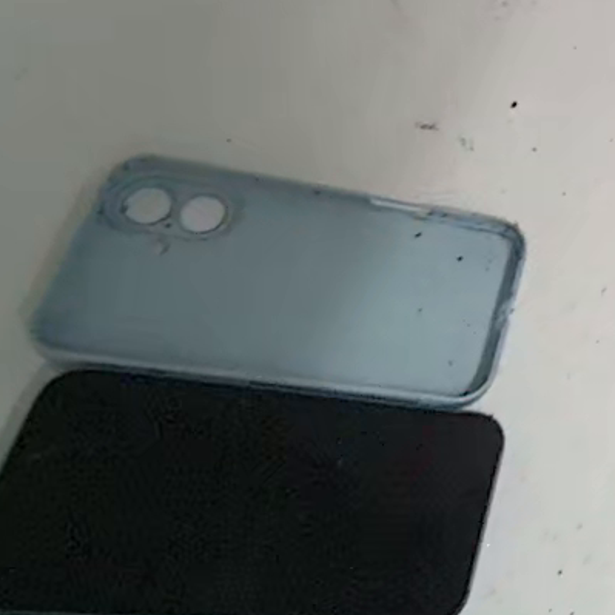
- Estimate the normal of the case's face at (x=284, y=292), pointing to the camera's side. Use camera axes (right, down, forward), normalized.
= [-0.01, -0.38, -0.93]
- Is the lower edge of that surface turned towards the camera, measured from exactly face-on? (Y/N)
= Y
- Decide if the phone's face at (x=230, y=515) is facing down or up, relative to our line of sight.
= up
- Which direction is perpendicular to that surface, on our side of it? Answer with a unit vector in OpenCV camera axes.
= [0.01, -0.36, -0.93]
